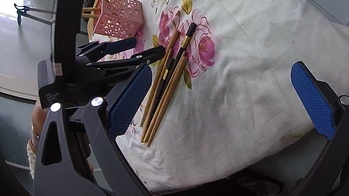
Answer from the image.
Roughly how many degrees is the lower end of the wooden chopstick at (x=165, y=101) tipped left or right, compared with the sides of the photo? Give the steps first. Ends: lower (x=147, y=146); upper (x=185, y=56)
Result: 23° left
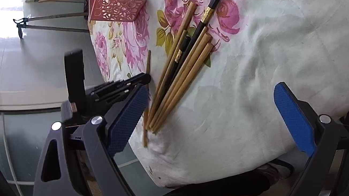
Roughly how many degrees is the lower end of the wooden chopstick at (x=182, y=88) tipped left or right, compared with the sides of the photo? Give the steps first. Ends: lower (x=153, y=133); upper (x=211, y=43)
Result: 33° left
